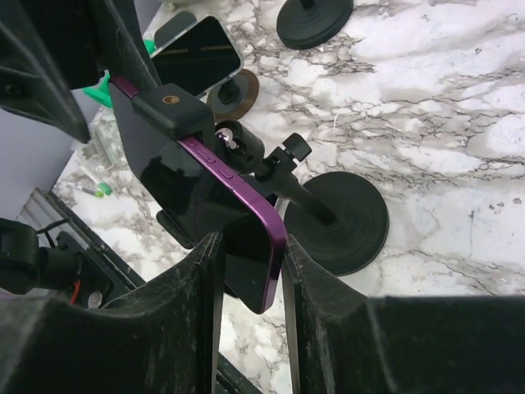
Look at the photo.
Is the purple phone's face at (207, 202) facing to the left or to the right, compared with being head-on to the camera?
left
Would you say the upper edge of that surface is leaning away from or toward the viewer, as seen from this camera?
toward
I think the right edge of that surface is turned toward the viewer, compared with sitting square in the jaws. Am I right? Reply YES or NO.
YES
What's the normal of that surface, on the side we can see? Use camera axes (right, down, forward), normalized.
(-0.74, 0.39, -0.55)
